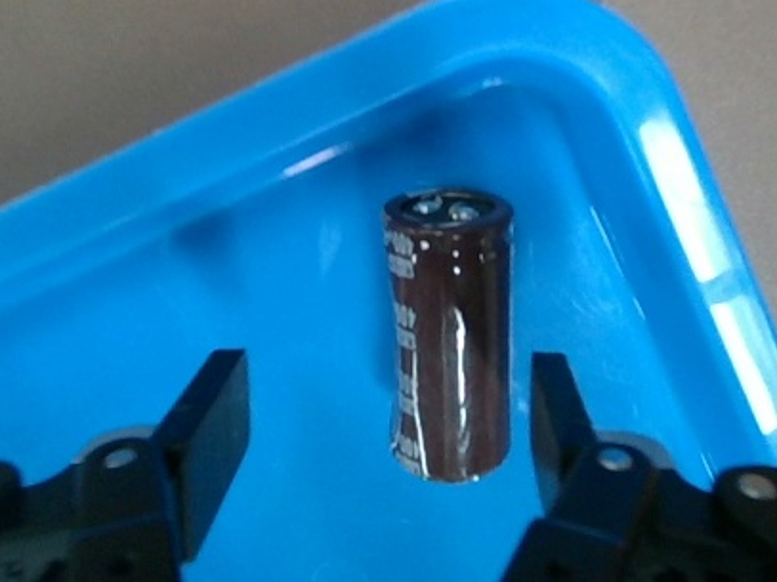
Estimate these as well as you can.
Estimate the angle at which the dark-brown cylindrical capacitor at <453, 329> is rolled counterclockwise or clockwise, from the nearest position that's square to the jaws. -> 0 degrees
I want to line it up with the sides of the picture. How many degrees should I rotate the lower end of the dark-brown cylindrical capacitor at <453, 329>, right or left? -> 0 degrees
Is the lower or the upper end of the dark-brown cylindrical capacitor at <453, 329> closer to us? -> The upper end
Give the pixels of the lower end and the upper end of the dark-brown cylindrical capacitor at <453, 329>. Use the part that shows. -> <454, 481> and <452, 189>
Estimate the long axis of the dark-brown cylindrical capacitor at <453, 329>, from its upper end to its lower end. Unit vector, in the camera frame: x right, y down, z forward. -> [0.03, 0.90, 0.44]
